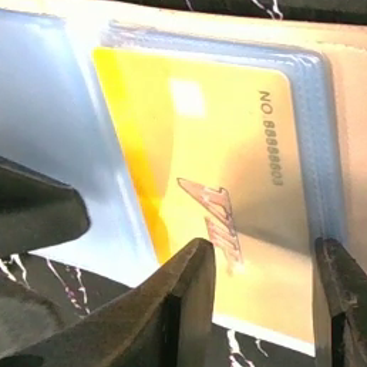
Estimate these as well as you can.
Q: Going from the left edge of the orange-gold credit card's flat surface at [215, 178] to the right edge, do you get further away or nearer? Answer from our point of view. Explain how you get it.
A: Normal (right, down, forward): (-0.57, 0.54, -0.62)
Result: Nearer.
